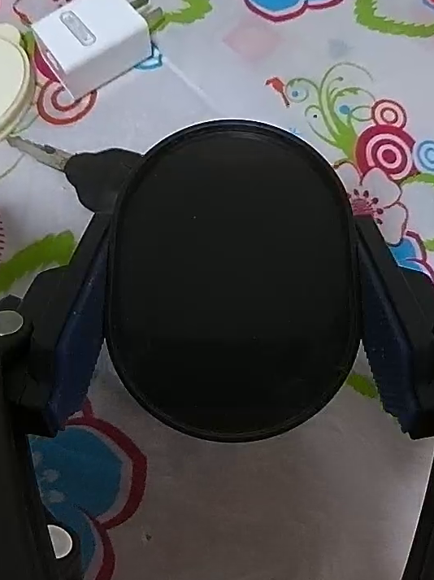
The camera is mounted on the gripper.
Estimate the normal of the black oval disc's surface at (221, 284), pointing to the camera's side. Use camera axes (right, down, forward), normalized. x=-0.03, y=-0.23, z=-0.97
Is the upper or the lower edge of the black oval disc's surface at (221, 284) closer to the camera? lower
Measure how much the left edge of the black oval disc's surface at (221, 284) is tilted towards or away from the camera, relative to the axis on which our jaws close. 0°
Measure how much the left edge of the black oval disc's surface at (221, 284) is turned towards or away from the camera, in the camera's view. away by 1°
